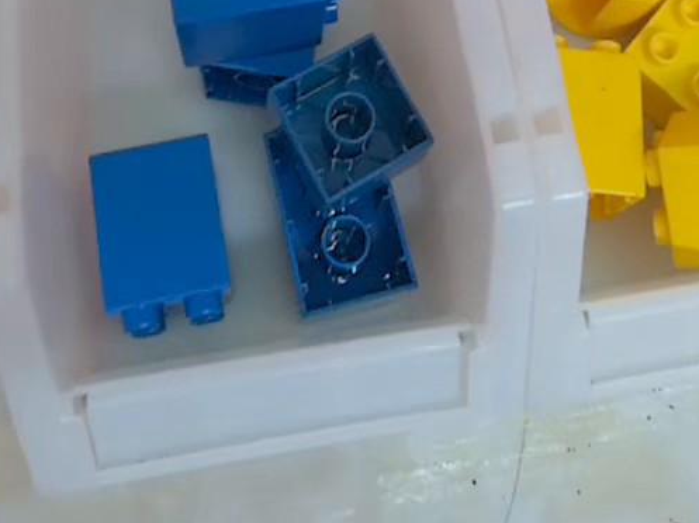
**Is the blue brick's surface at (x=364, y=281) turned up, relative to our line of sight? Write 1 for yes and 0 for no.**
1

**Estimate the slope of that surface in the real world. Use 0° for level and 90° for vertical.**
6 deg

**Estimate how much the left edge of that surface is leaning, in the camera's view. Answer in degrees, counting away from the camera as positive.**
1

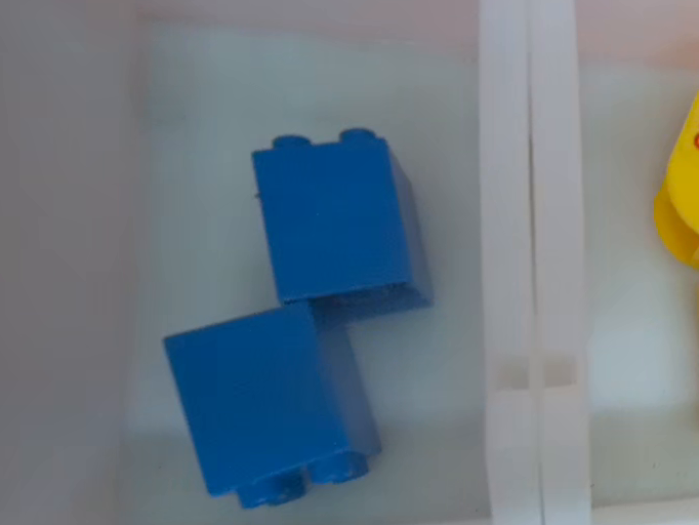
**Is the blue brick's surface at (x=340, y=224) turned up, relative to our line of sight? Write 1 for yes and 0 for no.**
1

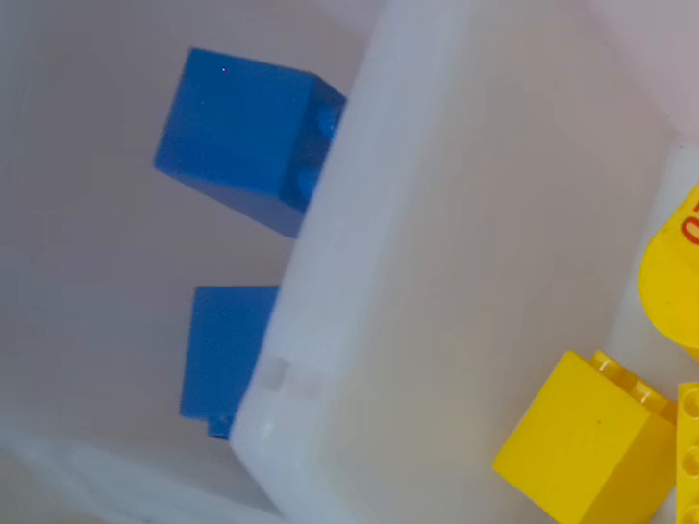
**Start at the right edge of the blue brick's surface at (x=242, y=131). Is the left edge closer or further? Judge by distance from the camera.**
further

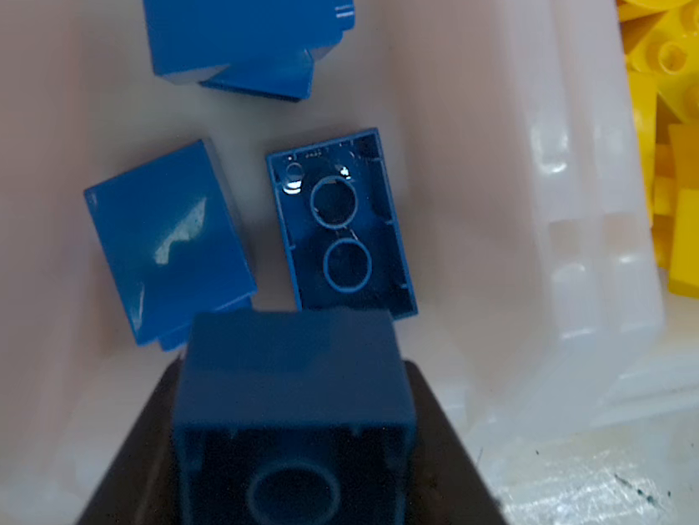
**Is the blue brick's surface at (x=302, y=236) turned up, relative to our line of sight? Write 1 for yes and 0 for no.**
0

